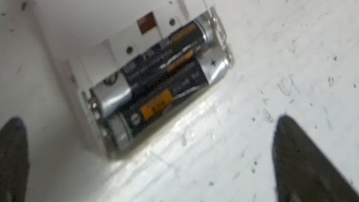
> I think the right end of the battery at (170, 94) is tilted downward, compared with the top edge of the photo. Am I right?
No.
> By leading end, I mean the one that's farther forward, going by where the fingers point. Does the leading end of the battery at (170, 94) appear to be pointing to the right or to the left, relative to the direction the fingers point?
To the right.
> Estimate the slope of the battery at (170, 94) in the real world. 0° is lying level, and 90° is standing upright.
0 degrees.
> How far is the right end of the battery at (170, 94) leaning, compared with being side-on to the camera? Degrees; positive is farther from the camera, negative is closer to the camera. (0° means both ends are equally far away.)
20
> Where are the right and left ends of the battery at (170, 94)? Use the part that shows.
(226, 54) and (110, 136)
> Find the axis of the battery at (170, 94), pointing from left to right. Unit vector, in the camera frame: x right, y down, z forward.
x=0.79, y=-0.50, z=0.35
